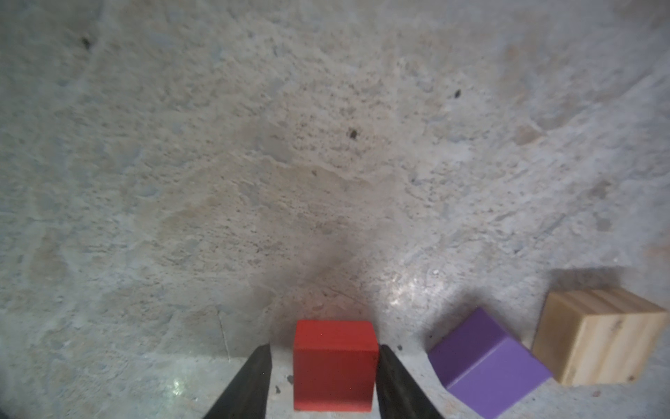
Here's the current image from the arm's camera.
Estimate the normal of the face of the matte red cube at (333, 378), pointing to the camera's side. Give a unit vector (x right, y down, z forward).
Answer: [0.07, 0.18, -0.98]
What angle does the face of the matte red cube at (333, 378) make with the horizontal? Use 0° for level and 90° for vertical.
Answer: 4 degrees.
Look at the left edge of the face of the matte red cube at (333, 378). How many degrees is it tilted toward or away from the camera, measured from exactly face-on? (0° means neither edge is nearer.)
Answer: 4 degrees toward.
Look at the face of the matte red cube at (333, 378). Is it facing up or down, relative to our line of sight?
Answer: Down.
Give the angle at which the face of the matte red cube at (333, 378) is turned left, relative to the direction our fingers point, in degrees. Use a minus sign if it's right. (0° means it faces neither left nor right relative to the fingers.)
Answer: 0
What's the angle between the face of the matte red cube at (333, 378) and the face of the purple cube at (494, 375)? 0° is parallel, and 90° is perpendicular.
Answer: 4 degrees.
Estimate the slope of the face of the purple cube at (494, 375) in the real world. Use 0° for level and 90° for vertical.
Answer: 1 degree.
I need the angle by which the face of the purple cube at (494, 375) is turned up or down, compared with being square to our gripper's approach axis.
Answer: 9 degrees up.
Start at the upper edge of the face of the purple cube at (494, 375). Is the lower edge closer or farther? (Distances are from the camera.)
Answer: Farther.
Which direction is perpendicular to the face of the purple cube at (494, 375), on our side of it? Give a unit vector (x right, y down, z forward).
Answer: [0.06, 0.26, -0.96]
